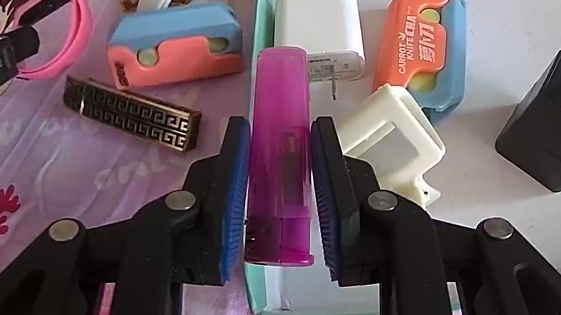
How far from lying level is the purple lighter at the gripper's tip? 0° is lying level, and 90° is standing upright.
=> 3 deg
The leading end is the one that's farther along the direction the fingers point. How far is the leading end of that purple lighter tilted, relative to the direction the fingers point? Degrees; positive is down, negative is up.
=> -40
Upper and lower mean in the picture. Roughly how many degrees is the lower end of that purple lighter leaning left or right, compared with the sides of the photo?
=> 0 deg
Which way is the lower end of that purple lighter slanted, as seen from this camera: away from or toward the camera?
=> toward the camera
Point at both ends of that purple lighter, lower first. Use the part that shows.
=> <278, 266> and <280, 47>
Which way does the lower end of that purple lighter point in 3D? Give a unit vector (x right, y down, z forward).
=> [0.00, 0.96, -0.28]
